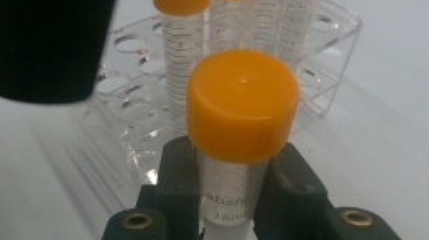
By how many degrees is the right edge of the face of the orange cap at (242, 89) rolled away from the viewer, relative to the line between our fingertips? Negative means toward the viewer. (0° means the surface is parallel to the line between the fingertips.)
0

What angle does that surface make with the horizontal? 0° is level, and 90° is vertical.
5°.

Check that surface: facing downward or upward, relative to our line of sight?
Upward.

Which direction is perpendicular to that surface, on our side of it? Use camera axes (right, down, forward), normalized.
[0.03, -0.65, -0.76]

